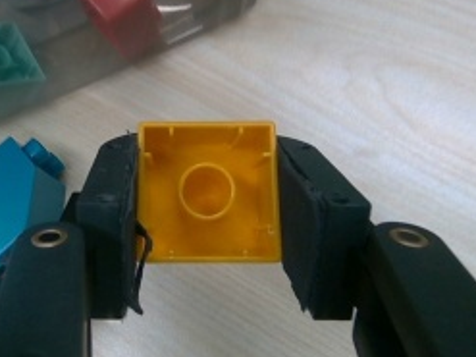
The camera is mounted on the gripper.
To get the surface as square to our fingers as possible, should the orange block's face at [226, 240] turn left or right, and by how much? Turn it 3 degrees right.
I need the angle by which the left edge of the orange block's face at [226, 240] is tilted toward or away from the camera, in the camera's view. 5 degrees toward.
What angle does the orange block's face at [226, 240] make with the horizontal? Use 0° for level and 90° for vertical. 5 degrees.
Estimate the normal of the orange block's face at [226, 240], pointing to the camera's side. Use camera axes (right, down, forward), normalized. x=0.12, y=-0.22, z=-0.97
